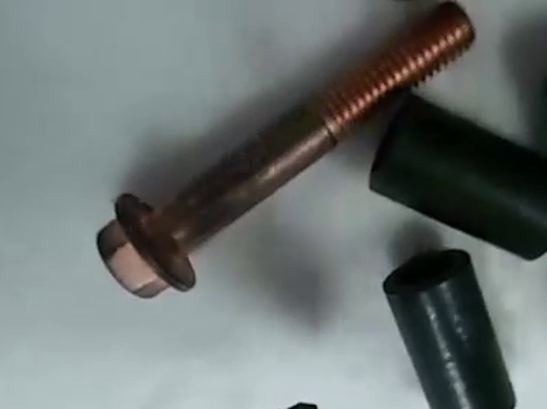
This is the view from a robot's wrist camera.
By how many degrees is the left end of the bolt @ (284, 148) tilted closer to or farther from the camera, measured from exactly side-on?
Farther by 1 degree
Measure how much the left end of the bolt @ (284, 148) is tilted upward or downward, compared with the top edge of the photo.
Down by 37 degrees
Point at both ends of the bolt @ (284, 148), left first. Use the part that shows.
(113, 276) and (465, 12)
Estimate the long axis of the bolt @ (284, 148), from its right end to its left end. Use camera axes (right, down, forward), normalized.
[-0.80, 0.59, 0.07]
